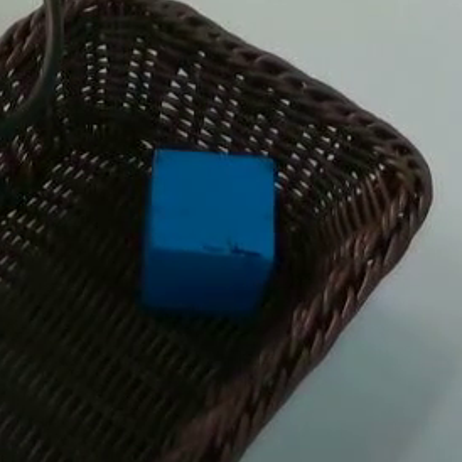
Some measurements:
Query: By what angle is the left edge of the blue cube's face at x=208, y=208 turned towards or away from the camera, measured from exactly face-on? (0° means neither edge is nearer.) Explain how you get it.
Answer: Normal (right, down, forward): [0.12, -0.56, -0.82]
Result: 7 degrees towards the camera
